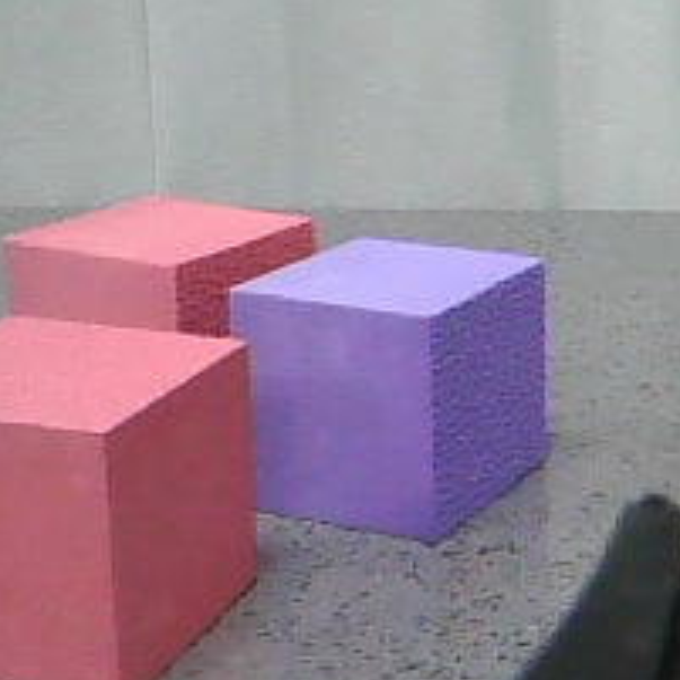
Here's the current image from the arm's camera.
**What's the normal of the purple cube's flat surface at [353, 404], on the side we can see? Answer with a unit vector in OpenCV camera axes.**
[-0.54, 0.28, -0.79]

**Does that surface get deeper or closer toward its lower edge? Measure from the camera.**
Deeper.

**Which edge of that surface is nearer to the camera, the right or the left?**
The right edge.

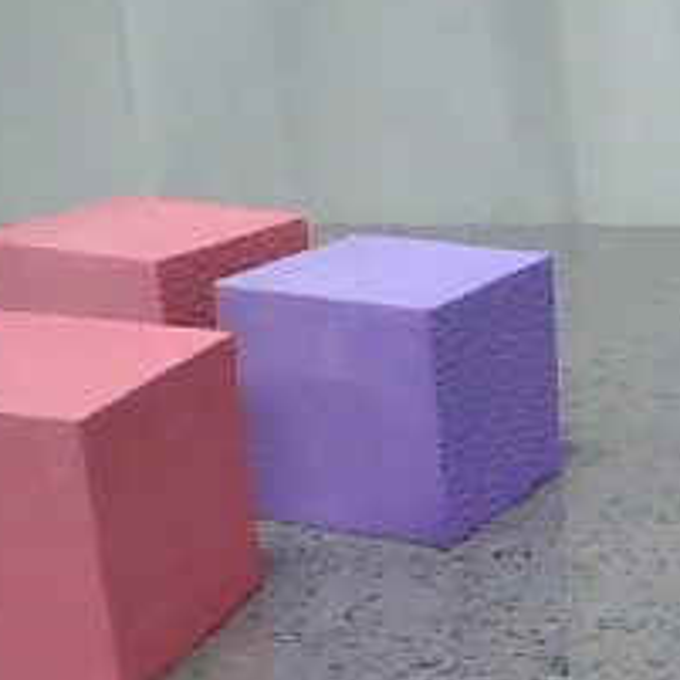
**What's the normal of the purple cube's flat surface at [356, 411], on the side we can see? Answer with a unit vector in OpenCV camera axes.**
[-0.55, 0.27, -0.79]

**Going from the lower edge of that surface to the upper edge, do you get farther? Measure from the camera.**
No.

